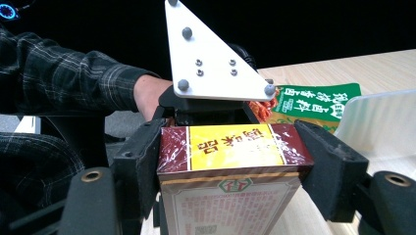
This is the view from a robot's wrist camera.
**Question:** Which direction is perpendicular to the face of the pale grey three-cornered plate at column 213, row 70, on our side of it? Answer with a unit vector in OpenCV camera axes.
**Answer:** [0.08, -0.34, -0.94]

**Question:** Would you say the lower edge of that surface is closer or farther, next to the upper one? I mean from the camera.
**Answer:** closer

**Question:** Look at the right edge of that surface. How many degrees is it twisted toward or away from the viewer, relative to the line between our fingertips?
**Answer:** away by 4 degrees

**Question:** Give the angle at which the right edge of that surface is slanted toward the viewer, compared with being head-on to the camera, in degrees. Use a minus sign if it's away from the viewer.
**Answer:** -7

